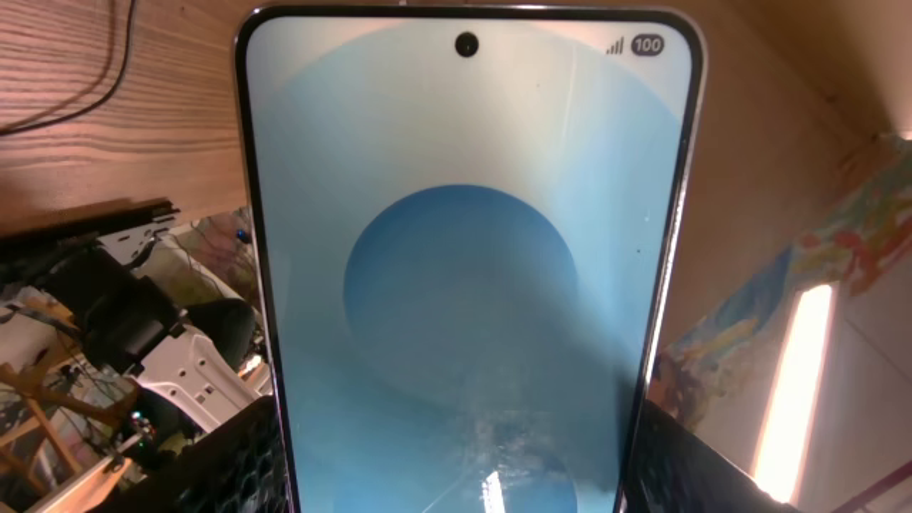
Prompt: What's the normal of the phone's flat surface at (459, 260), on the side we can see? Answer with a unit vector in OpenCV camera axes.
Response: x=-0.01, y=0.30, z=-0.95

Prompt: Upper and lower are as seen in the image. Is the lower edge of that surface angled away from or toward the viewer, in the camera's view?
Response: Away.

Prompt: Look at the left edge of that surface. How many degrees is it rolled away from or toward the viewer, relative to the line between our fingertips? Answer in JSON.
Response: {"direction": "none", "degrees": 0}

